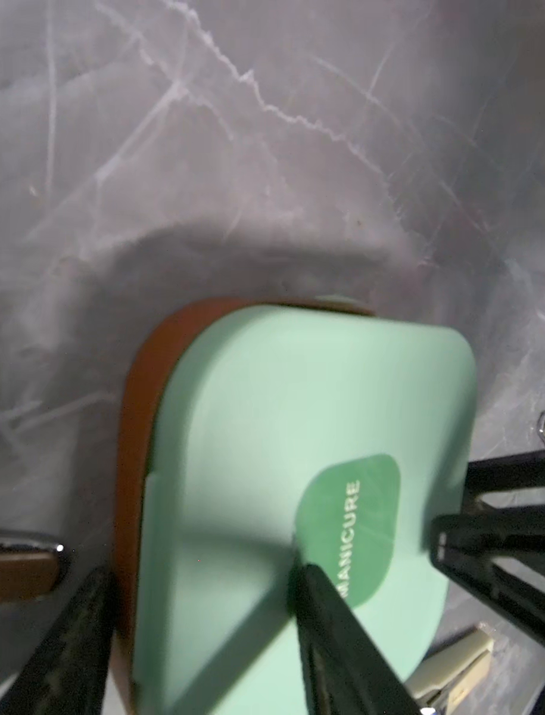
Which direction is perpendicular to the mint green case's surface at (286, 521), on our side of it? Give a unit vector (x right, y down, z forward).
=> x=0.63, y=0.13, z=-0.76
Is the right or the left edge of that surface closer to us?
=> Left
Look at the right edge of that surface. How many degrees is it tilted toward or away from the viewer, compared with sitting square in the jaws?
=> 31 degrees away
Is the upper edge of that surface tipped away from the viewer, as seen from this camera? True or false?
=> False
